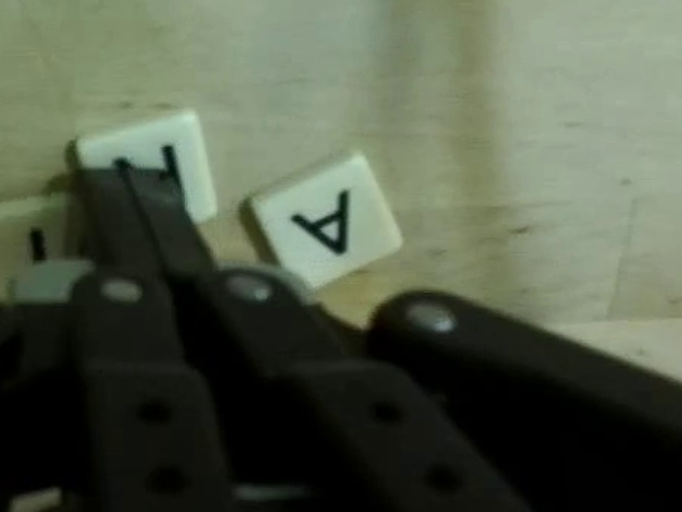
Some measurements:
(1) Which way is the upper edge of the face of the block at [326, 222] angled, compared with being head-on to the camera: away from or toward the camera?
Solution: Toward the camera.
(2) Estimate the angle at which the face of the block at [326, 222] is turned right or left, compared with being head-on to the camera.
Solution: Right by 26 degrees.
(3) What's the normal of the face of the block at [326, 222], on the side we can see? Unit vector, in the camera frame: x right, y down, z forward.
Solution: [0.41, 0.41, -0.82]
